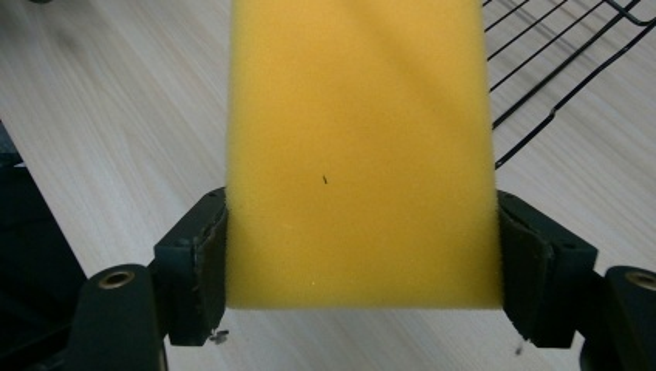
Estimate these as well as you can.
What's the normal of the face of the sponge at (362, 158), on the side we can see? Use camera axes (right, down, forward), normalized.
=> x=0.00, y=-0.10, z=-1.00
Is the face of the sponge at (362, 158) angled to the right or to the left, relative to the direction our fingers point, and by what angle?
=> left by 1°
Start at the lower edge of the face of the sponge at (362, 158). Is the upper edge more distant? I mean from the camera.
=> yep
